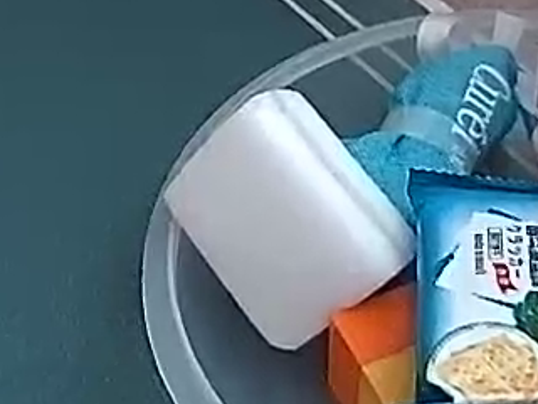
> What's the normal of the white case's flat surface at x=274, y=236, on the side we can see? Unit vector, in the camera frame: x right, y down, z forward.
(-0.50, 0.25, -0.83)
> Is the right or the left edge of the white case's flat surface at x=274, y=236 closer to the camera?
right
